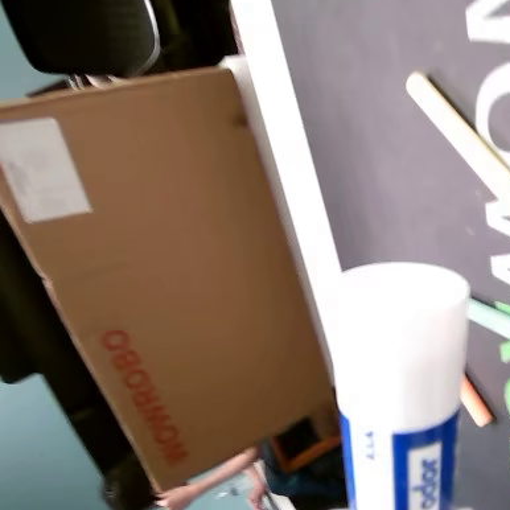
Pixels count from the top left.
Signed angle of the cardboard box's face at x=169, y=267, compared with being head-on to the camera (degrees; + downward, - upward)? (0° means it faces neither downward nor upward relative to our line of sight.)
11
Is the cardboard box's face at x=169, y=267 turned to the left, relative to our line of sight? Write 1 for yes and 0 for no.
0
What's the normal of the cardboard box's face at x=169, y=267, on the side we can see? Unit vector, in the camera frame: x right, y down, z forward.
(0.30, 0.16, -0.94)
